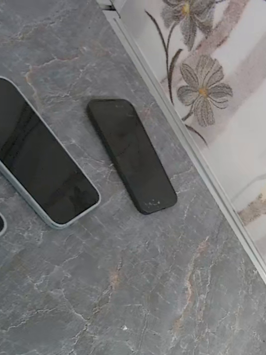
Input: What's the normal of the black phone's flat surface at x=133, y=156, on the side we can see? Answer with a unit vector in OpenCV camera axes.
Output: (0.50, -0.46, -0.73)
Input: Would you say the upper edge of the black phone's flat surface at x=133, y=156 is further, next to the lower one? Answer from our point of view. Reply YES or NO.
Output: YES
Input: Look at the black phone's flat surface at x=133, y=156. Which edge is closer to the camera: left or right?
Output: left
